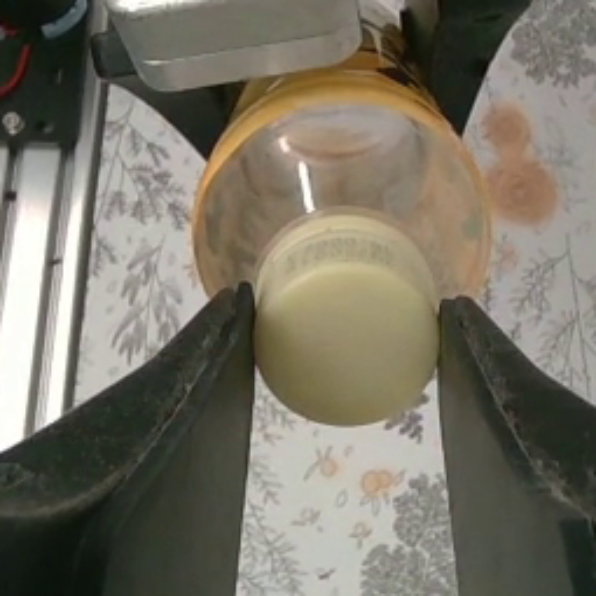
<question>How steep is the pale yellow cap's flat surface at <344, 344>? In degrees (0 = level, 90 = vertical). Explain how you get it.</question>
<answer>Normal (right, down, forward): [-0.02, 0.44, -0.90]
Up: [0.04, -0.25, -0.97]
Result: 41°</answer>
